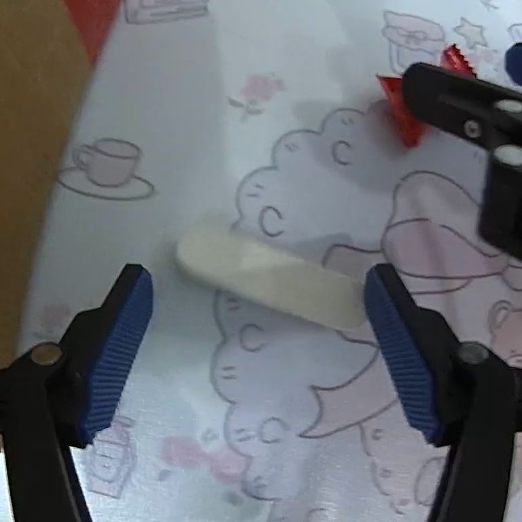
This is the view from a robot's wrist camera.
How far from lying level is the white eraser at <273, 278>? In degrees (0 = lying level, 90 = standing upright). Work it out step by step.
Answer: Ends: right <368, 311>; left <178, 241>
Axis, left to right (right, down, forward): [0.93, 0.36, 0.00]
Up: [0.09, -0.12, -0.99]
Result: 2 deg
